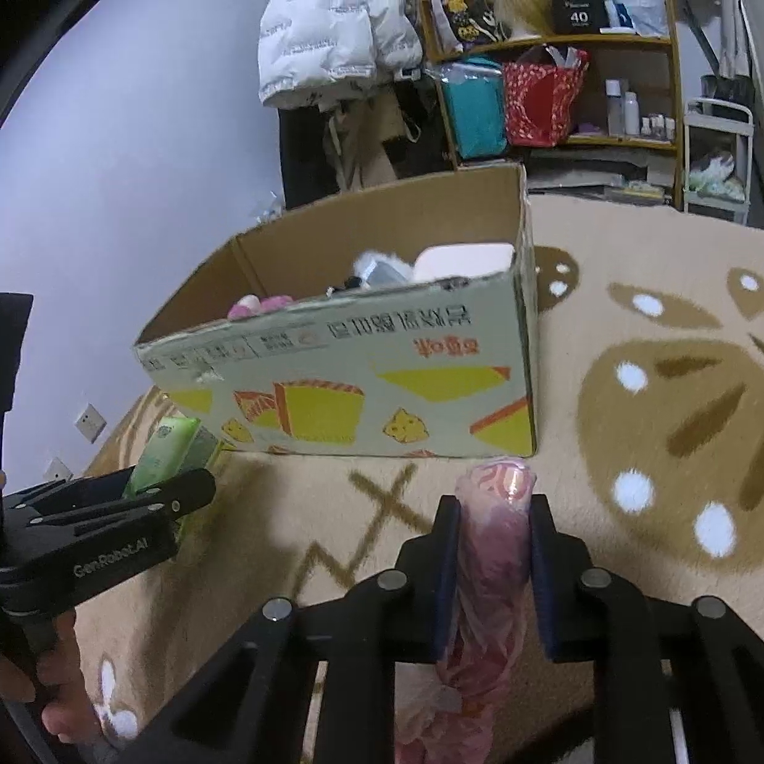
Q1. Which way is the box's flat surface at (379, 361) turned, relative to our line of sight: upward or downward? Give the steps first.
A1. Normal (right, down, forward): x=-0.24, y=0.75, z=-0.62
Result: Down.

